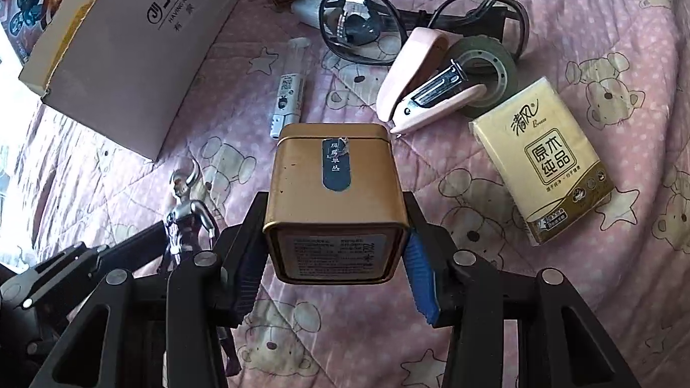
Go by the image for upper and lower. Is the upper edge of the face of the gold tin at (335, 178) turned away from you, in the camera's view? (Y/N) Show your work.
Normal (right, down, forward): x=0.02, y=-0.60, z=-0.80
Result: Y

